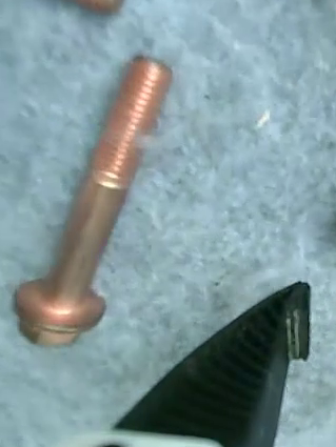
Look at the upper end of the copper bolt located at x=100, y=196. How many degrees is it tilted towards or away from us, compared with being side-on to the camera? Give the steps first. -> Ends: upper x=153, y=59; lower x=43, y=344
Axis, lower to upper (right, down, forward): (0.34, -0.85, -0.40)
Result: 25° towards us
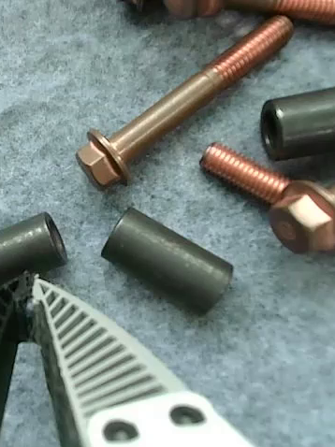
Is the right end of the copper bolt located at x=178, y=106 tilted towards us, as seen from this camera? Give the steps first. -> Ends: right x=291, y=23; left x=86, y=174
Axis, left to right (right, down, forward): (0.77, -0.59, 0.25)
Result: No
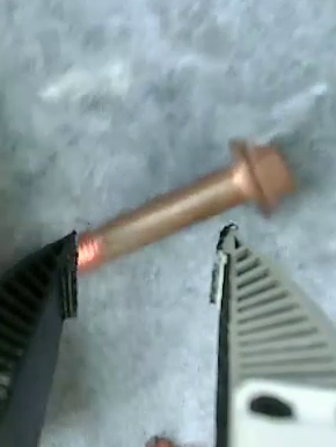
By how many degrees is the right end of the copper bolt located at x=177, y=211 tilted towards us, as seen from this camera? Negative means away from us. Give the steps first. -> Ends: right x=284, y=162; left x=74, y=258
Axis, left to right (right, down, forward): (0.85, -0.39, -0.34)
Result: 20
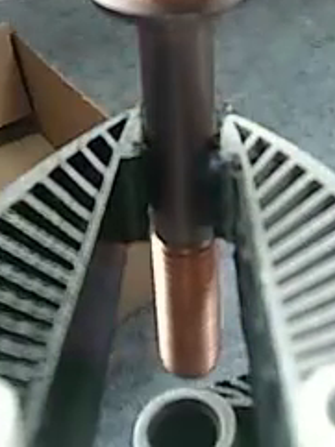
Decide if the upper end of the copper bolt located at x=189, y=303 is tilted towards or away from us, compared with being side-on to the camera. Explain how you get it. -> Ends: upper x=186, y=233; lower x=192, y=377
Axis, lower to upper (right, down, forward): (-0.04, -0.78, -0.62)
Result: Towards us
